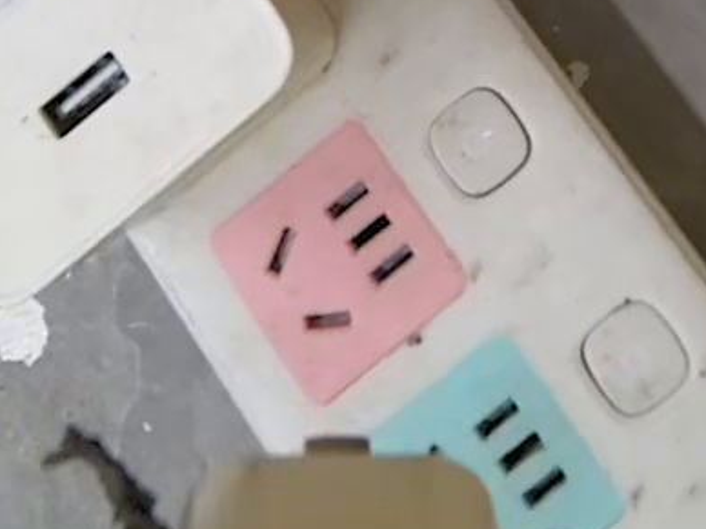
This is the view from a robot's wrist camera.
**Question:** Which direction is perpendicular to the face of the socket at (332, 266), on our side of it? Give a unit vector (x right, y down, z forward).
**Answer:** [-0.09, 0.12, -0.99]

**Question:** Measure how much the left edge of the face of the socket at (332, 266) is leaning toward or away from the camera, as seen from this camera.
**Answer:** 6 degrees away from the camera

